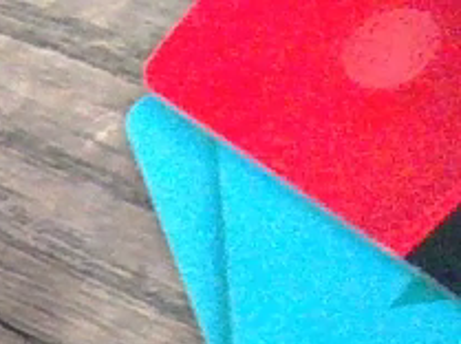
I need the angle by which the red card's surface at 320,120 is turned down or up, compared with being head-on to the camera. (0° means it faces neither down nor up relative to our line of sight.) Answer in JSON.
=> {"direction": "up", "degrees": 19}
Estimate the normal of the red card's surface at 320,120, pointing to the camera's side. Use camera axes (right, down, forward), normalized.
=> x=-0.01, y=-0.28, z=-0.96
